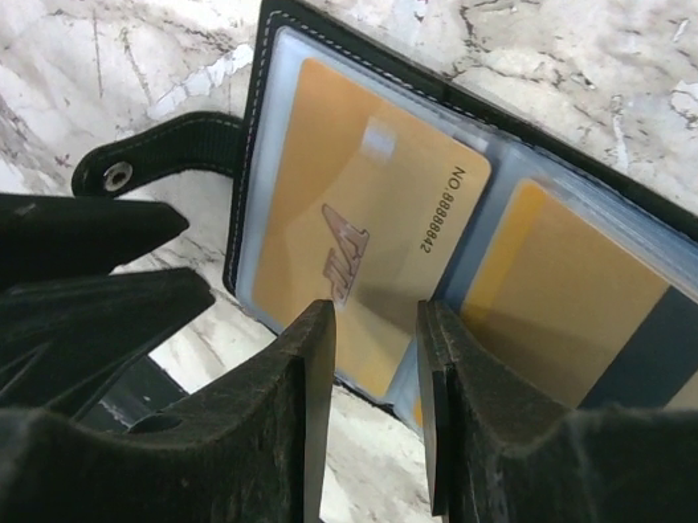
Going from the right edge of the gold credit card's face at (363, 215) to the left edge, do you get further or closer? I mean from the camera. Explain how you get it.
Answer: Normal (right, down, forward): x=-0.61, y=0.35, z=-0.71
Result: Further.
